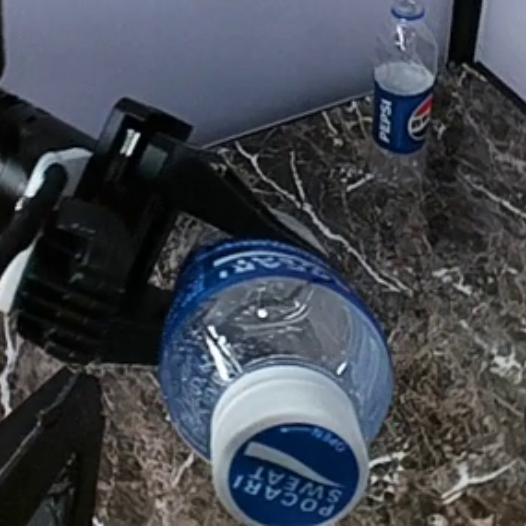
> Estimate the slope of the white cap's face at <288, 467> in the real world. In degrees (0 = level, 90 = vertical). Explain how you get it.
Normal (right, down, forward): [0.04, 0.19, -0.98]
Up: [-0.08, -0.59, -0.80]
Result: 48 deg
